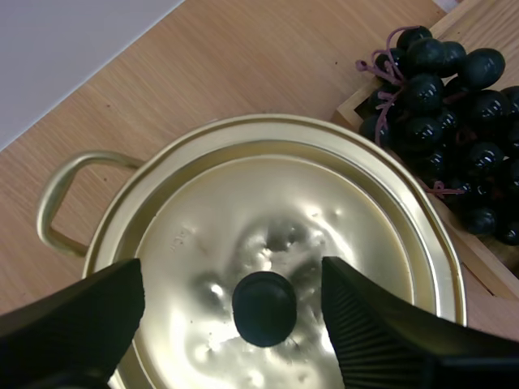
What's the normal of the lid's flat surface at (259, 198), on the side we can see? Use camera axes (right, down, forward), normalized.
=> (-0.08, -0.16, -0.98)
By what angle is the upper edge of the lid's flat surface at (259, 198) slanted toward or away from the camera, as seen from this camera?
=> 8° away
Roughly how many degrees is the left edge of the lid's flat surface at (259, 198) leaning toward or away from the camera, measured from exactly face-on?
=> 5° away
